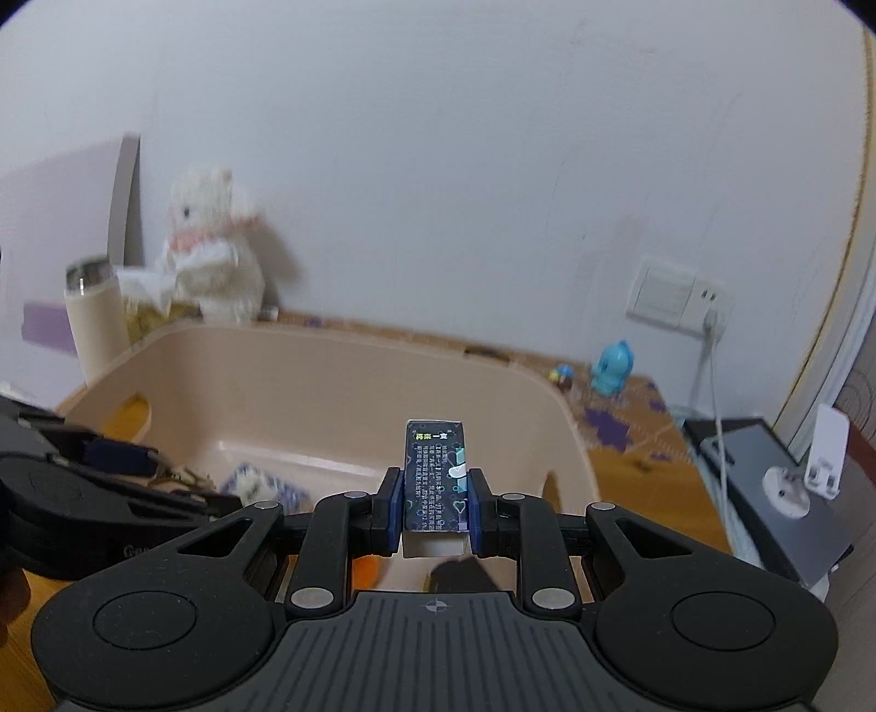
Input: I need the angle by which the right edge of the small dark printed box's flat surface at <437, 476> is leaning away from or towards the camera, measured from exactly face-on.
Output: 0°
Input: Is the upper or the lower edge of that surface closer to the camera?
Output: lower
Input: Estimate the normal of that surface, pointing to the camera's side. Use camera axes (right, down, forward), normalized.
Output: x=0.00, y=-0.80, z=-0.61
